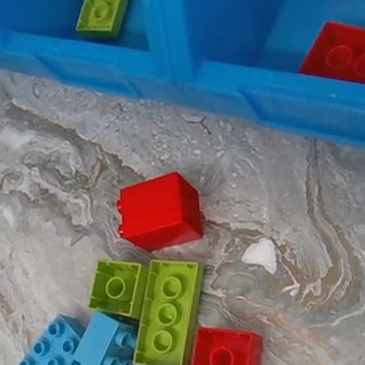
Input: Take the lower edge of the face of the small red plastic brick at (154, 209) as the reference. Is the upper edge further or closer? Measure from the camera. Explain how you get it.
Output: Normal (right, down, forward): (-0.40, -0.37, -0.84)
Result: Further.
